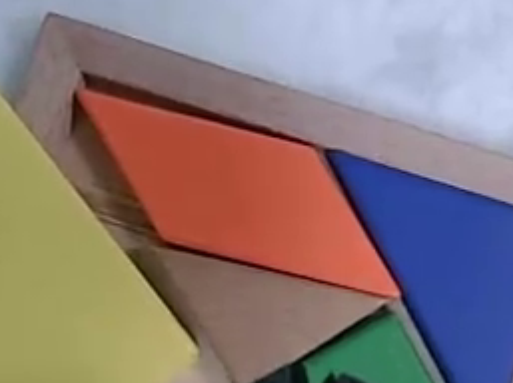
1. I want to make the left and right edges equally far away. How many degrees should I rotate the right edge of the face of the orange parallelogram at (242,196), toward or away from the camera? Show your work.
Normal (right, down, forward): (-0.04, -0.11, -0.99)
Result: Turn it 3 deg away from the camera
